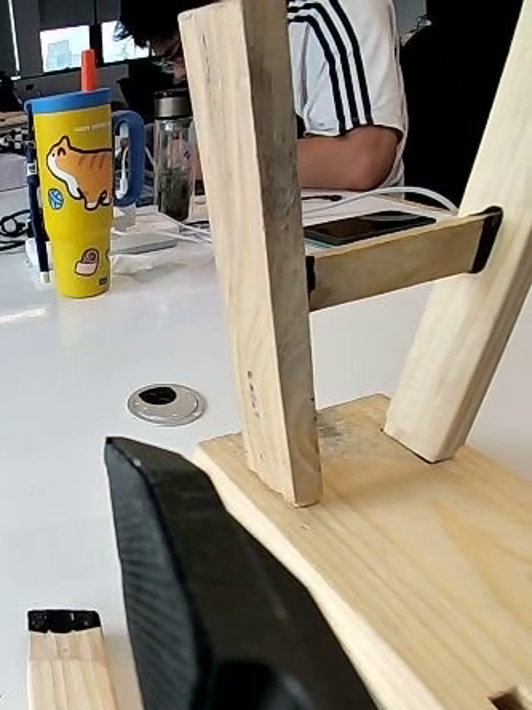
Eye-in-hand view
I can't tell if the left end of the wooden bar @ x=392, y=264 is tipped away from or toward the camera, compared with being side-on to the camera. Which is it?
Toward the camera
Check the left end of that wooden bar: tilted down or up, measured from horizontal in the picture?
Down
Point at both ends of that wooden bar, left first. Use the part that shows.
x=306, y=287 and x=492, y=238
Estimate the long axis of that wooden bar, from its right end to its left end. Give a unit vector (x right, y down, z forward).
[-0.79, 0.23, -0.57]
